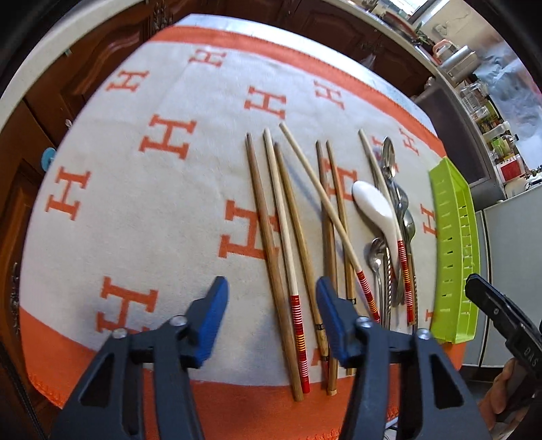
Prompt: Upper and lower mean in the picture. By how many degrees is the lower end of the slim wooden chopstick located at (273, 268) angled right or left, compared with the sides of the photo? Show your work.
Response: Ends: lower (300, 401); upper (247, 133)
Result: Right by 11 degrees.

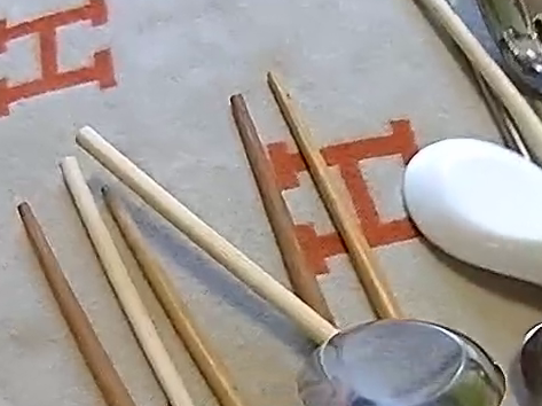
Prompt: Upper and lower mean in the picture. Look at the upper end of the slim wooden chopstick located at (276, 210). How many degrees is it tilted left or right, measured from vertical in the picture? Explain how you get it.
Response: Ends: upper (233, 94); lower (320, 325)
Result: Left by 20 degrees.

